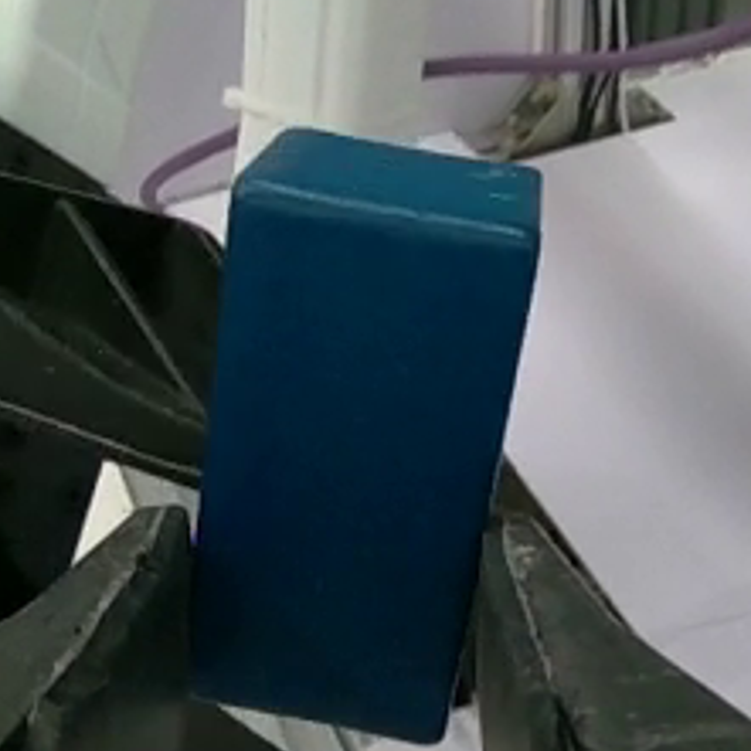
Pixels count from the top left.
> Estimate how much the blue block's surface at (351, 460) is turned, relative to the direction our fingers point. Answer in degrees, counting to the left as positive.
5
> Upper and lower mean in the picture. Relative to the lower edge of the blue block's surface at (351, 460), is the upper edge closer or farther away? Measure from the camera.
Closer.
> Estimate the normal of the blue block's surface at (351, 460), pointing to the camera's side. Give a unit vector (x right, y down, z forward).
[-0.10, 0.32, -0.94]
